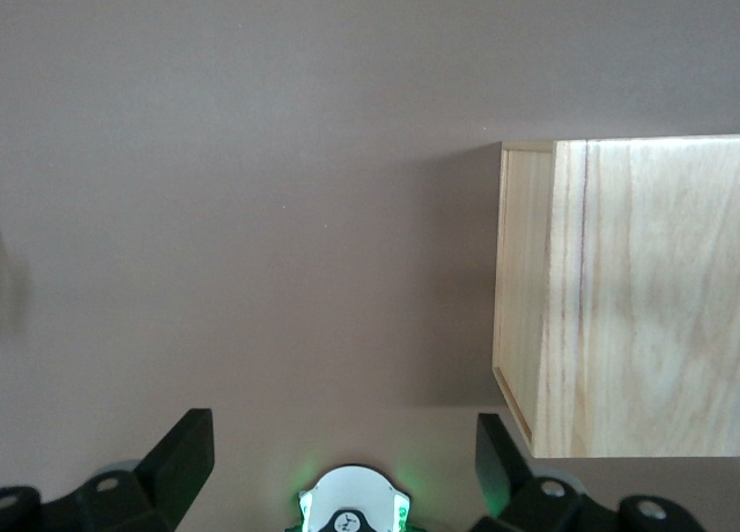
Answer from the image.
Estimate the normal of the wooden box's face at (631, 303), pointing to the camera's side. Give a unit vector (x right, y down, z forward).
x=-0.03, y=0.26, z=-0.97
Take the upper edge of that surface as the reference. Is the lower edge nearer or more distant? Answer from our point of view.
More distant.
